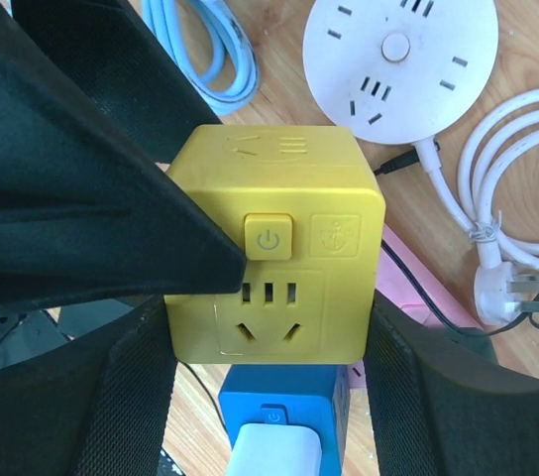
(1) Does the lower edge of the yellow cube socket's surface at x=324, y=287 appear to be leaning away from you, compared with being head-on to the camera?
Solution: Yes
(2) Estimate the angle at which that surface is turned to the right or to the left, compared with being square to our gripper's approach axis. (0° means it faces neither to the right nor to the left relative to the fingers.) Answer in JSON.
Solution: {"direction": "none", "degrees": 0}
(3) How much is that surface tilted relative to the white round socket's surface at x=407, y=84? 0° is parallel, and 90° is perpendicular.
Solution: 20°
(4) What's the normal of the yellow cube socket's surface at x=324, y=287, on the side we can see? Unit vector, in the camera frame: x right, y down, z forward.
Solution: (-0.04, 0.47, -0.88)
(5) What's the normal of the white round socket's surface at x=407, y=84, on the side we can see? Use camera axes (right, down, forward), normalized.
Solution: (-0.28, 0.23, -0.93)
